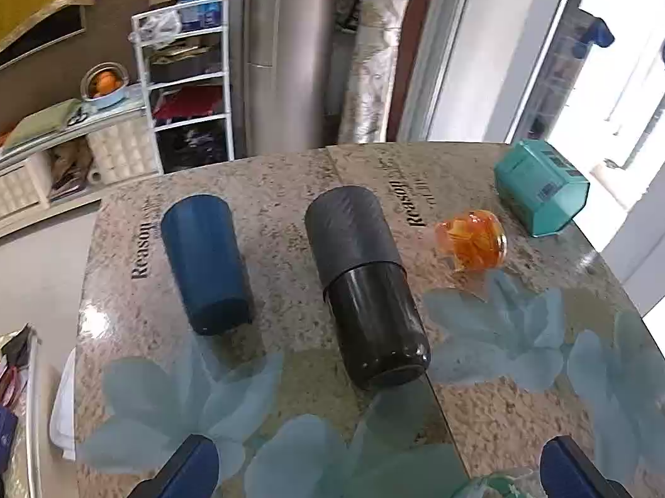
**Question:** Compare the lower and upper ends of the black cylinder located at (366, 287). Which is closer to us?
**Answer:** the lower end

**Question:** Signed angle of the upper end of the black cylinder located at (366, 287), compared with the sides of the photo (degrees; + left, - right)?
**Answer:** 16

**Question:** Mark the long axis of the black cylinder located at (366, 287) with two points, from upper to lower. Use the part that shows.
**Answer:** (337, 188) and (395, 386)

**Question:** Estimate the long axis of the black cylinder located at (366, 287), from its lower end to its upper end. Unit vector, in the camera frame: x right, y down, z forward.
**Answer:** (-0.21, -0.80, 0.56)

